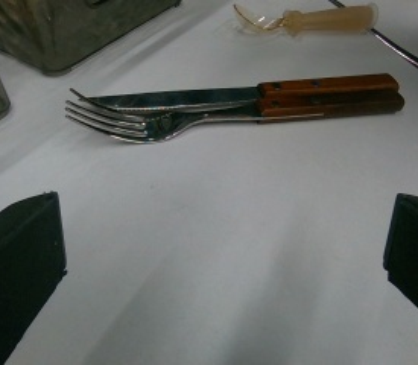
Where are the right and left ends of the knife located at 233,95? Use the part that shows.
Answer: 399,79 and 86,110
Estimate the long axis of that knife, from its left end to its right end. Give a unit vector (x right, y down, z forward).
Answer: (0.97, -0.14, 0.19)
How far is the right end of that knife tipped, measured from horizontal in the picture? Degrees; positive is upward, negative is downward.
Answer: 6
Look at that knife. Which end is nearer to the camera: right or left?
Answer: left
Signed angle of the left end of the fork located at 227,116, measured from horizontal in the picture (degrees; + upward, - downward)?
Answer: -6
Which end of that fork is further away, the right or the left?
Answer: right
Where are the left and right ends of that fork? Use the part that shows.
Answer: 68,134 and 403,98
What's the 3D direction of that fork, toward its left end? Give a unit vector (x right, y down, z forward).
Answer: (-0.97, 0.14, -0.21)
